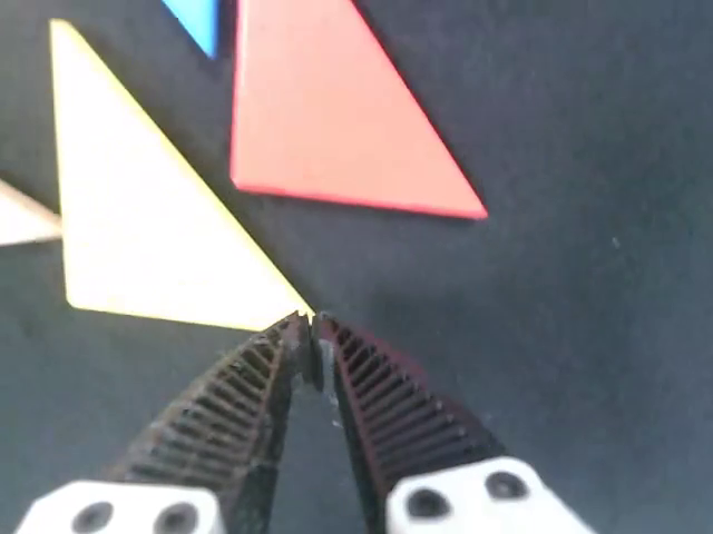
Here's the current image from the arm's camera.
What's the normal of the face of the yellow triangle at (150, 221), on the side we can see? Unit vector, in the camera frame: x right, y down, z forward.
(0.13, 0.39, -0.91)
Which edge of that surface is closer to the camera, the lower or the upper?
The upper edge.
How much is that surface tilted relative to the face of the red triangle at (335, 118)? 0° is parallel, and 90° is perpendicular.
2 degrees.
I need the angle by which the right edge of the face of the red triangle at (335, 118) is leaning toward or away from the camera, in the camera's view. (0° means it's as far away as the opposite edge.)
Away from the camera by 7 degrees.
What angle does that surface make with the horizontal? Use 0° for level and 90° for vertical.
2 degrees.
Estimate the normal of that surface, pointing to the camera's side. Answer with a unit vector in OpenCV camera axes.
(0.15, 0.36, -0.92)
